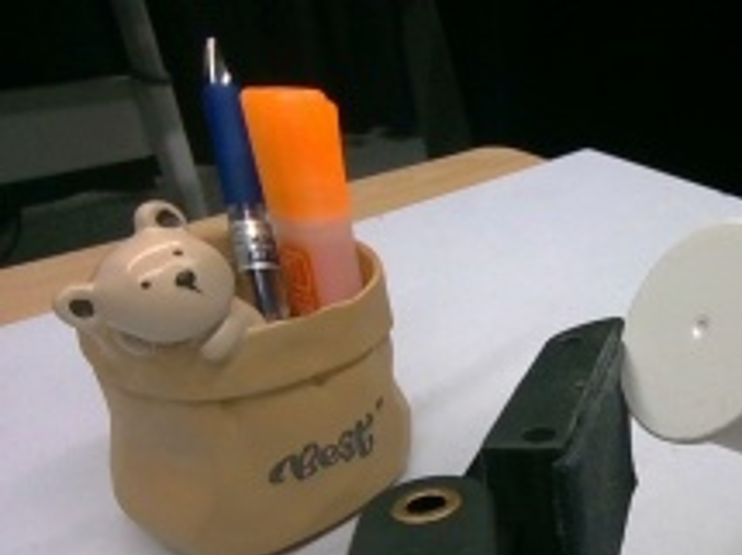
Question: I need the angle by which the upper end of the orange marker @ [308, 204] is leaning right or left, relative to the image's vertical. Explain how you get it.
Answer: Ends: upper [288, 87]; lower [327, 313]
Result: 10° left

